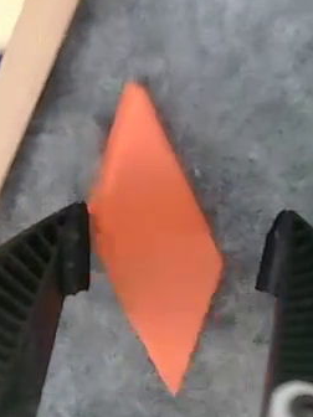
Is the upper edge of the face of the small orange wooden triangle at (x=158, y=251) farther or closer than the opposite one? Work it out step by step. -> Normal (right, down, forward): (0.24, 0.32, -0.92)
Result: Closer.
